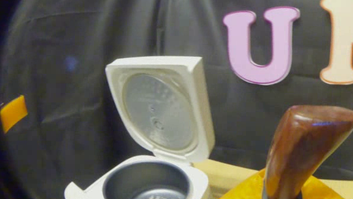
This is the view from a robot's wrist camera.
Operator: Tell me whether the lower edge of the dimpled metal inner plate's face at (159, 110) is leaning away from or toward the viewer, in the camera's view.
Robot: away
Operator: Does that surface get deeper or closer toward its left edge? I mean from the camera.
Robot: deeper
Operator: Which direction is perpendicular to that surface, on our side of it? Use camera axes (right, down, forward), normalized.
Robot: (-0.62, 0.43, -0.66)
